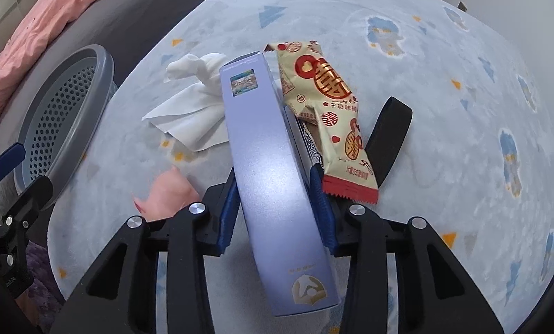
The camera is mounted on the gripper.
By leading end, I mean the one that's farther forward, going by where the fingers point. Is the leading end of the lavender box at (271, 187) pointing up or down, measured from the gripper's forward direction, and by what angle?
41 degrees up

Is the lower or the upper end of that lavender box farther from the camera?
upper

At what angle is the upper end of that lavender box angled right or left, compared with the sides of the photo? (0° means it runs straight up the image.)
13 degrees left

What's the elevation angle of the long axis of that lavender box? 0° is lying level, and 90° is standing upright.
1 degree

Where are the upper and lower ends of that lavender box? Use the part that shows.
(243, 54) and (305, 314)

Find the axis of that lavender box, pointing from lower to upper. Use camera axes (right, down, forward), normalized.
[-0.23, -0.91, 0.33]

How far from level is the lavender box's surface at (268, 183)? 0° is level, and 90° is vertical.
8 degrees

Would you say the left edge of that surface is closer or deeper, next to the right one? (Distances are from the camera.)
deeper

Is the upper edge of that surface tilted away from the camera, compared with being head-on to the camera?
yes

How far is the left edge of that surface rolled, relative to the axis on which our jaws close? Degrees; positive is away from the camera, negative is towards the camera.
10

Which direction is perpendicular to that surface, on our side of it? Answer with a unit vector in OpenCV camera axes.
[-0.17, -0.30, -0.94]

